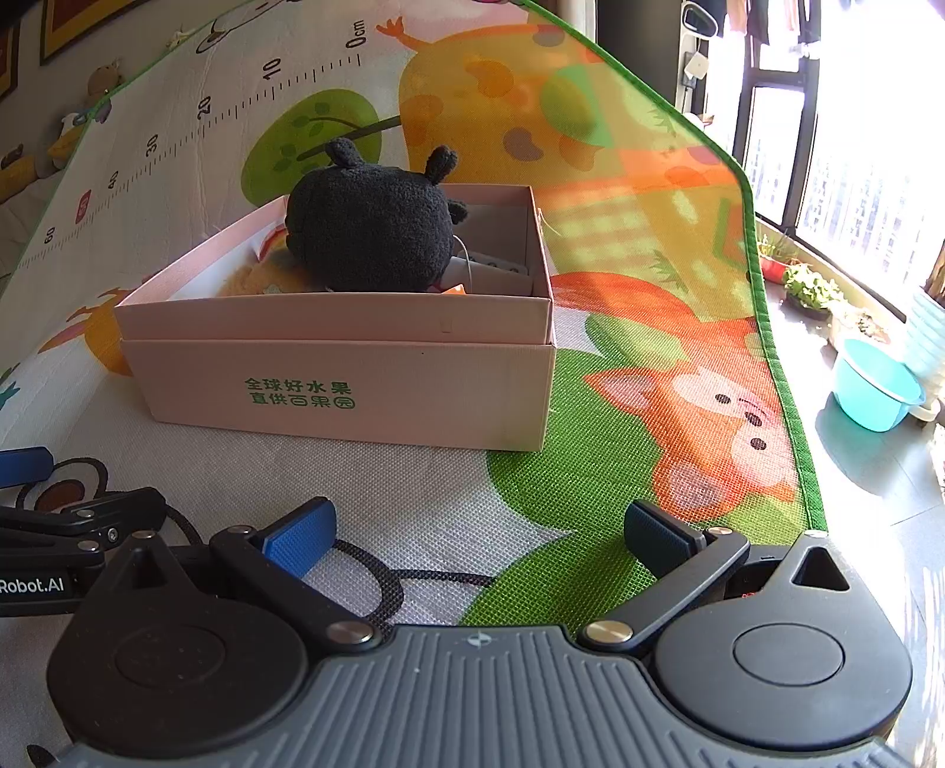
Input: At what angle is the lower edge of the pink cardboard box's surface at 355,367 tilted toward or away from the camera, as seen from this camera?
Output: Away by 47°.
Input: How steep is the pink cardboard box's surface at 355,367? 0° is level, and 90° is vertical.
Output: 79°.
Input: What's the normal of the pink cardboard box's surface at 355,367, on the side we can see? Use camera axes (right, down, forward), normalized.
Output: (-0.06, 0.73, -0.68)
